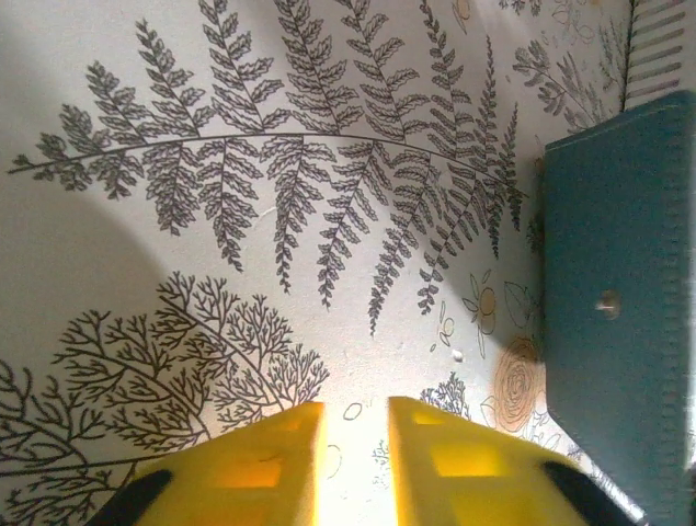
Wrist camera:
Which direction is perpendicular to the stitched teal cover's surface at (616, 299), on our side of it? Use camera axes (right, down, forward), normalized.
[-1.00, 0.04, 0.06]
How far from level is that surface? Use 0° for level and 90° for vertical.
45 degrees.
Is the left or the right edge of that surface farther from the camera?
The left edge.
